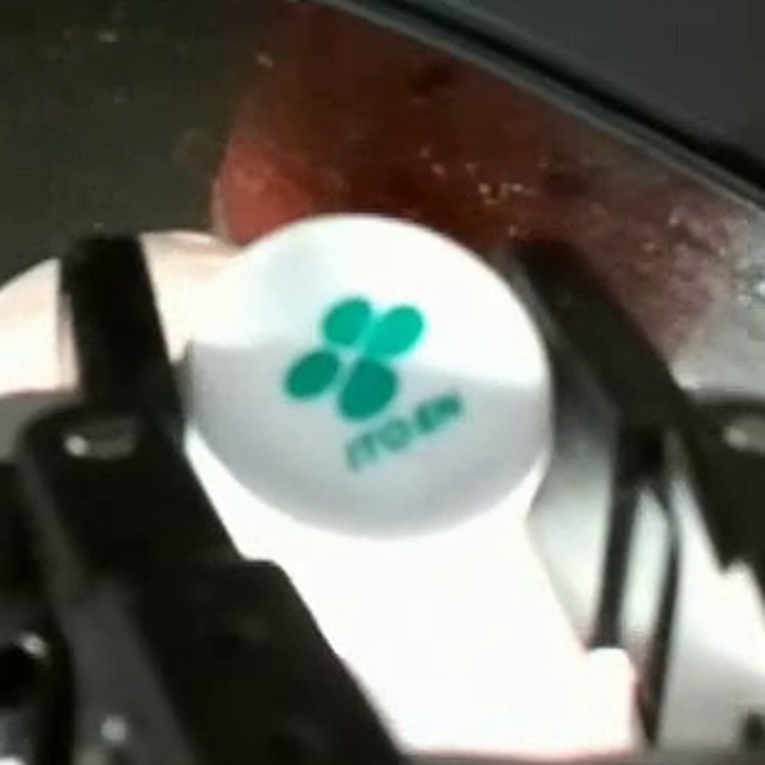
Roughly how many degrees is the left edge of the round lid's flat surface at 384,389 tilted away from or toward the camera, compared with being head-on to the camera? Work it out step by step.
Normal (right, down, forward): (0.10, -0.54, -0.83)
Result: 7 degrees toward

